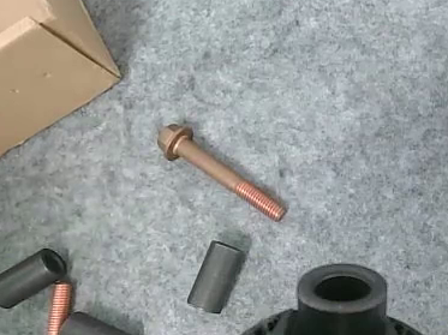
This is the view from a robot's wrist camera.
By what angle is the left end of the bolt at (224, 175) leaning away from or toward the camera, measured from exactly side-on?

20 degrees away from the camera

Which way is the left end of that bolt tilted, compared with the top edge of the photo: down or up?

up

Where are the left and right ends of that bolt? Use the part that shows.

(160, 131) and (283, 216)

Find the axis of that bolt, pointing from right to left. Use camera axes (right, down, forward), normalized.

[-0.77, -0.54, 0.35]

